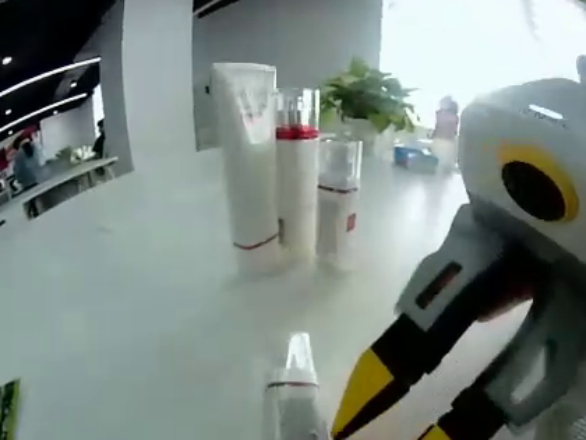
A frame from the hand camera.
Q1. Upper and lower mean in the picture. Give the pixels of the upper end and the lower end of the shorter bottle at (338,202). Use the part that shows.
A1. (340,136) and (335,268)

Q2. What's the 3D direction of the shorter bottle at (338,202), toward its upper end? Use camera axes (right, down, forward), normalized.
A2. (-0.02, -0.96, -0.28)

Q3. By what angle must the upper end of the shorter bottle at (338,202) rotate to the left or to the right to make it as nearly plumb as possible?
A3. turn it 1 deg right

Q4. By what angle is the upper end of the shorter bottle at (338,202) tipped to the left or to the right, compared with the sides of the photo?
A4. 2 deg right

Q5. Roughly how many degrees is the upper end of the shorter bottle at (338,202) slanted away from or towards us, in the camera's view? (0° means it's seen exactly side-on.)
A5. 13 deg towards

